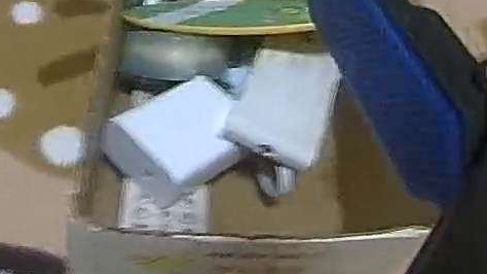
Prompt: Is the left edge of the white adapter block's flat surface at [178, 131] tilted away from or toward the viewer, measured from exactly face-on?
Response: Toward the viewer.

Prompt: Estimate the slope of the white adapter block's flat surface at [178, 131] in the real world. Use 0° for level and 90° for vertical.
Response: 6°.

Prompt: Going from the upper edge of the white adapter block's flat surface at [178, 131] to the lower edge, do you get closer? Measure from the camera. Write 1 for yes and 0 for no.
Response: 1

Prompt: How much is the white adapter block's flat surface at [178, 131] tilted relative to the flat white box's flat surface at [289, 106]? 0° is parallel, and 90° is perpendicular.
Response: 8°.

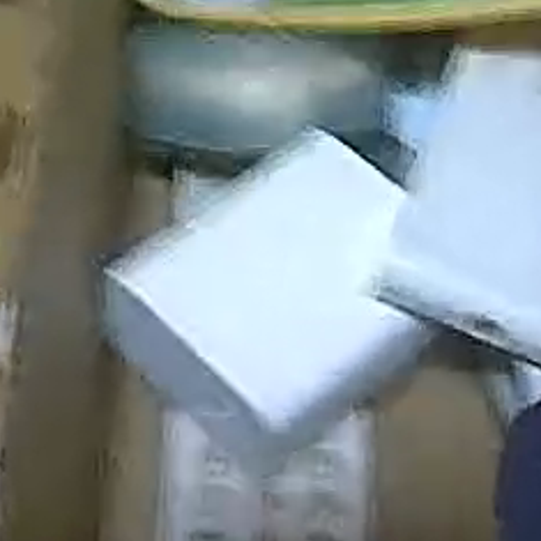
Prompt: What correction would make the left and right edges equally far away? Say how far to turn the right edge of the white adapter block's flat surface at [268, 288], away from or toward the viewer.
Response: Turn it toward the viewer by 4°.

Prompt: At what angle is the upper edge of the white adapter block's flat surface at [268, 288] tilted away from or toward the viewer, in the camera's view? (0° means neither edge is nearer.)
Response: Away from the viewer by 34°.

